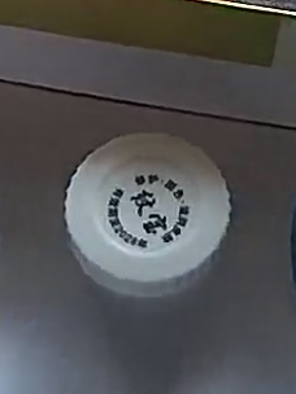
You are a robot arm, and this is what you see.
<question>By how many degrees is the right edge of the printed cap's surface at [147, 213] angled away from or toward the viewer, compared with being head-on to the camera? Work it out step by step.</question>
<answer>Normal (right, down, forward): x=-0.02, y=-0.38, z=-0.92
Result: 1° toward</answer>
